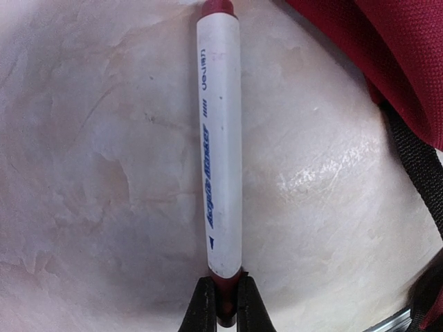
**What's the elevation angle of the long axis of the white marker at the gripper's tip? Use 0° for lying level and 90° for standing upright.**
1 deg.

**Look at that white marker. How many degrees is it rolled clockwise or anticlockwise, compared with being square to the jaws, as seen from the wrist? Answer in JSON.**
{"direction": "none", "degrees": 0}

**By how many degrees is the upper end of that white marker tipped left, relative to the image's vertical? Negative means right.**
2

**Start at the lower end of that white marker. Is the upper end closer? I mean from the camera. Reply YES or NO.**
YES

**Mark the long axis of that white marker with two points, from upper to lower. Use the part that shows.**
(216,0) and (226,318)

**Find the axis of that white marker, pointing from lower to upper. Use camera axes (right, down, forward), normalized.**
[-0.03, -0.97, -0.26]

